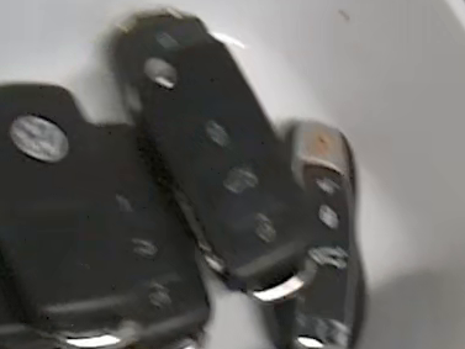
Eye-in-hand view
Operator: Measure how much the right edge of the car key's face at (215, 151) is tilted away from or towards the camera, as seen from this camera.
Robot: 11° away.
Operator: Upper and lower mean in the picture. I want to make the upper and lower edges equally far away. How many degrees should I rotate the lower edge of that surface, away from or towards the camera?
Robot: Turn it 33° away from the camera.
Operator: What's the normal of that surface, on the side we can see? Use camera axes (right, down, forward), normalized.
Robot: [0.18, -0.52, -0.83]
